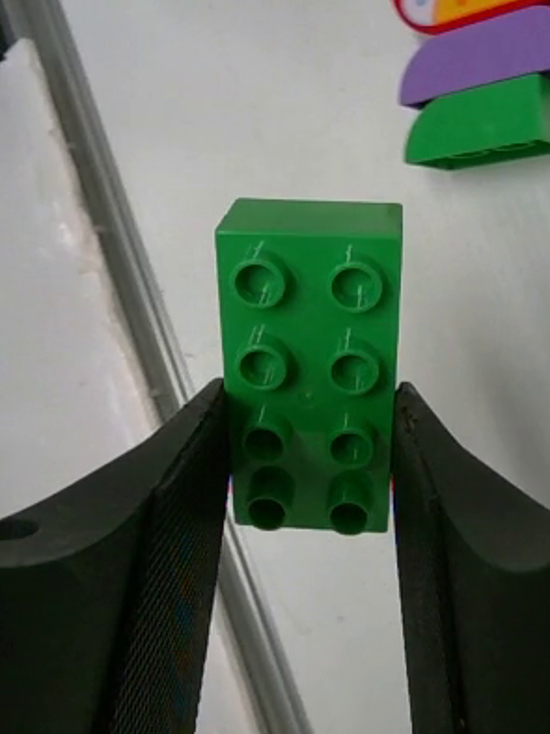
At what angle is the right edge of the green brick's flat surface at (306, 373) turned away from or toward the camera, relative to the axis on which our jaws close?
1 degree toward the camera
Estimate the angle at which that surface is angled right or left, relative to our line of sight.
5 degrees left
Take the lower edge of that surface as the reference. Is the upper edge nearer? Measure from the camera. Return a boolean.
true
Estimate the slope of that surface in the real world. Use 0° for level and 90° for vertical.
38 degrees
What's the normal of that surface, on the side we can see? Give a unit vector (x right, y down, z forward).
x=-0.11, y=0.46, z=-0.88
